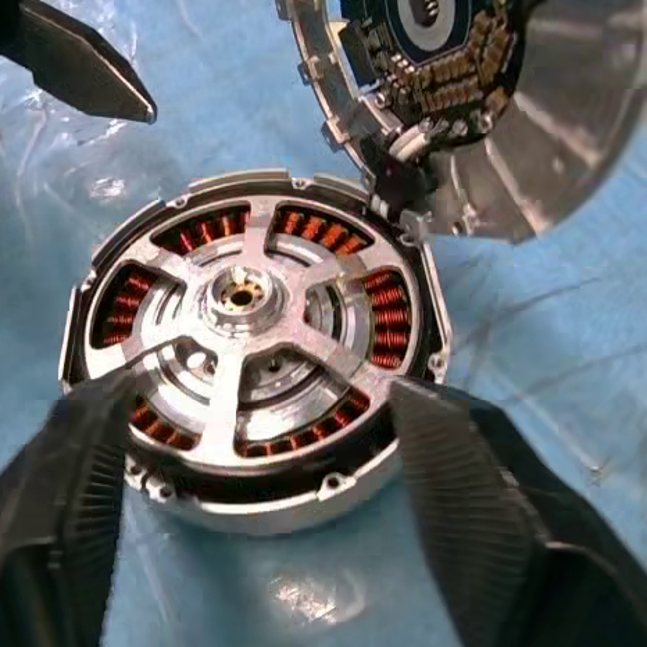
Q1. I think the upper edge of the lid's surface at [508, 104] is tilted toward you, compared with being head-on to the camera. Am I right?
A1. Yes

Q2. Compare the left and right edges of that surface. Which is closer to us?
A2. Right

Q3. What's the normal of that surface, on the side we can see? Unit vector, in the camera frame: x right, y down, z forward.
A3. [-0.84, 0.39, -0.38]

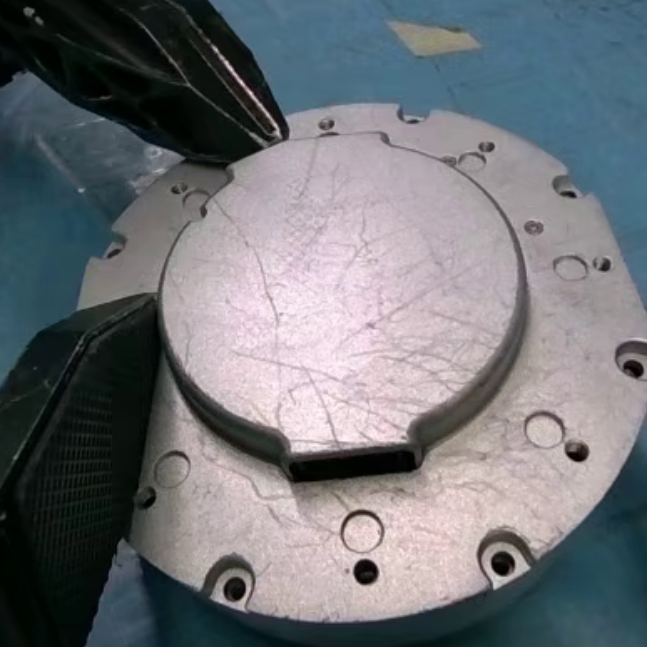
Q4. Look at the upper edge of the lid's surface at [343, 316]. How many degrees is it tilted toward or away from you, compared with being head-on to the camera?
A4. 35° away

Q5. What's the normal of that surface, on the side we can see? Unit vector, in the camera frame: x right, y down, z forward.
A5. [-0.13, -0.57, -0.81]

